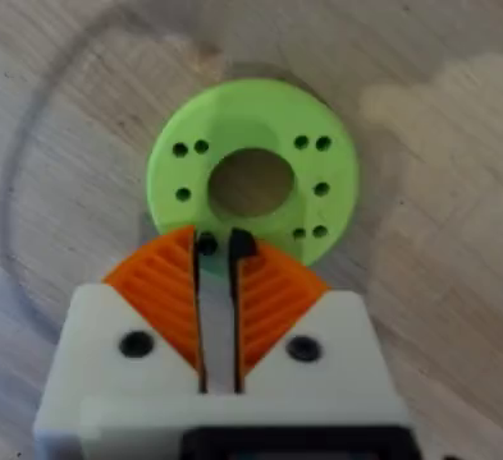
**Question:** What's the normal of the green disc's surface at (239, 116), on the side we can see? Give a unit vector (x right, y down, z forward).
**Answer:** x=0.06, y=0.37, z=-0.93

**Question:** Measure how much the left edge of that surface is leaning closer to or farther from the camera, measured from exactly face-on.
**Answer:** 2 degrees closer

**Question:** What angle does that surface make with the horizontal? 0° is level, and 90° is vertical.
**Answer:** 1 degree

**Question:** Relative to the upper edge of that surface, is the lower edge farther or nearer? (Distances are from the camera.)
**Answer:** farther

